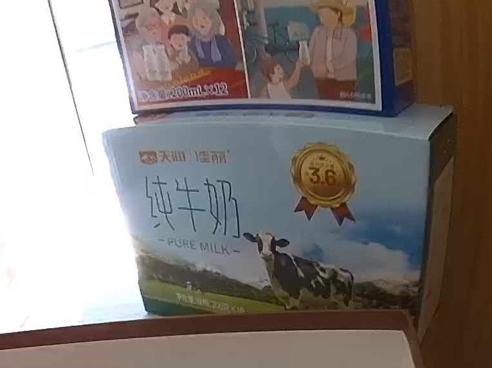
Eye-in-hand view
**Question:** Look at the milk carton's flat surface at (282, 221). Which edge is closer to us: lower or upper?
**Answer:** Upper.

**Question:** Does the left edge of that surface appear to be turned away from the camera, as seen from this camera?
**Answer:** Yes.

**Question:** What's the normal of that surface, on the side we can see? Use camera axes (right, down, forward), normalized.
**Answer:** [-0.48, 0.32, -0.82]

